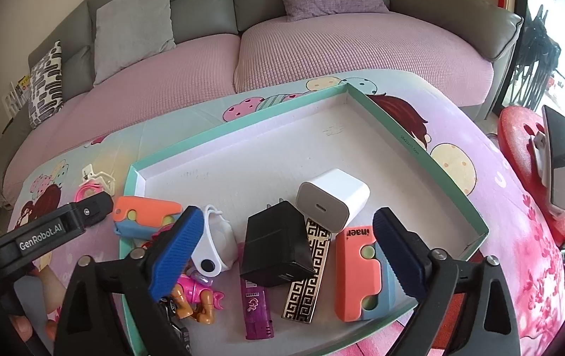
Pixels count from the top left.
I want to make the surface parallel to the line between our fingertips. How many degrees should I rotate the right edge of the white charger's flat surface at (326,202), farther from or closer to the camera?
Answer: turn it 39° farther from the camera
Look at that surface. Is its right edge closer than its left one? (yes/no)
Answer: yes
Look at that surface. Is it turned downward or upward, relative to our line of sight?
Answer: down
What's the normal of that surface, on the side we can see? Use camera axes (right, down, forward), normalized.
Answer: [-0.63, 0.28, -0.72]
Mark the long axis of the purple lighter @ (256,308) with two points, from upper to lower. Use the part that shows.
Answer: (250,276) and (262,339)
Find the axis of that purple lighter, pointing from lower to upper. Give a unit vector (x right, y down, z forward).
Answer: [-0.19, -0.82, 0.54]
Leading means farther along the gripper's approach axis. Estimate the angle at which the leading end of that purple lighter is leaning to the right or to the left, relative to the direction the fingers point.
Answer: 14° left
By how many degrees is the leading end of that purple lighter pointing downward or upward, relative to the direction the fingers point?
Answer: 33° up
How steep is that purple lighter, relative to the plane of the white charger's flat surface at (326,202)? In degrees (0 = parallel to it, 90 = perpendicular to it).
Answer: 30°
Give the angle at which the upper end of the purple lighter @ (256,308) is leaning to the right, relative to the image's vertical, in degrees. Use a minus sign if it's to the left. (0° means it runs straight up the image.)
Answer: -11
